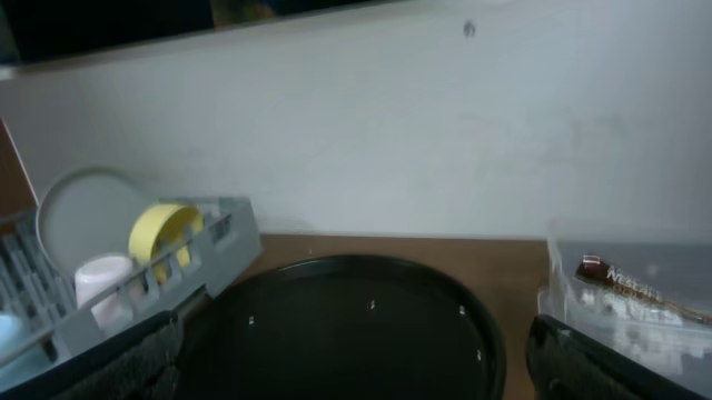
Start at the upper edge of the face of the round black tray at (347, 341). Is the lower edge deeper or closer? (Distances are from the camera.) closer
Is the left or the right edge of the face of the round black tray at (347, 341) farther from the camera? left
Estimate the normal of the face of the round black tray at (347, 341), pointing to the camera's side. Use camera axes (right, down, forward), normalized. (-0.11, -0.94, -0.33)
